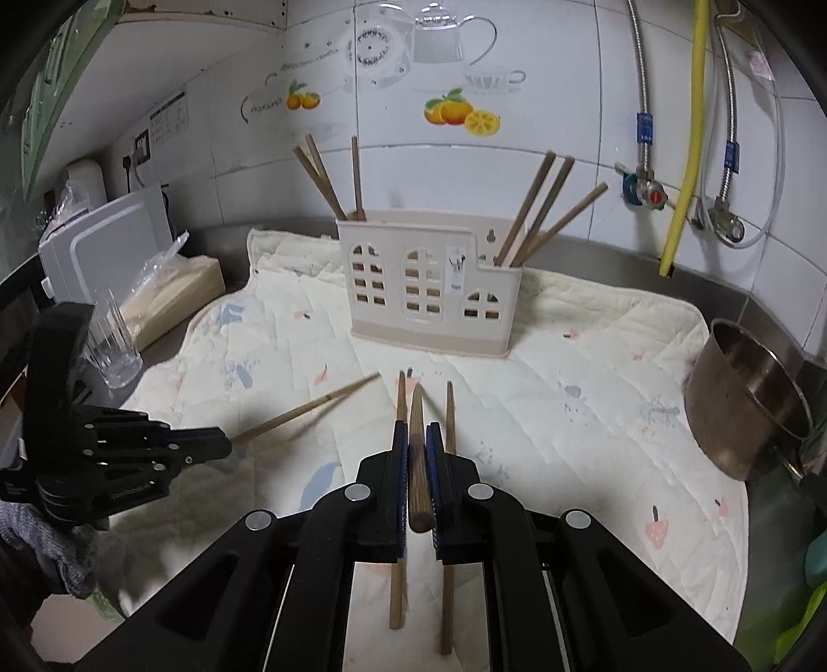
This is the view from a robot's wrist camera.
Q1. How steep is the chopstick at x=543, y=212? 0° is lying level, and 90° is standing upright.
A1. 61°

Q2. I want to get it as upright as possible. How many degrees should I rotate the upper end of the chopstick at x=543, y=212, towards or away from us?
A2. turn it away from us by 24°

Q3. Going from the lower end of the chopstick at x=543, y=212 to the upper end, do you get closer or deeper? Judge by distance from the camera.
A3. closer

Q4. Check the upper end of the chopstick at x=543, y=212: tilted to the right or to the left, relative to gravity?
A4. right

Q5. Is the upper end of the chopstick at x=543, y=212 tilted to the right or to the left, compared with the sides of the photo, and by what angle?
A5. right by 28°

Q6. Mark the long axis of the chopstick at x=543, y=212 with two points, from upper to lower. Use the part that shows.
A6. x=572, y=157 and x=513, y=267

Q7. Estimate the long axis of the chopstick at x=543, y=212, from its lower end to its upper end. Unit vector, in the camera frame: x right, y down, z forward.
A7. (0.11, -0.46, -0.88)

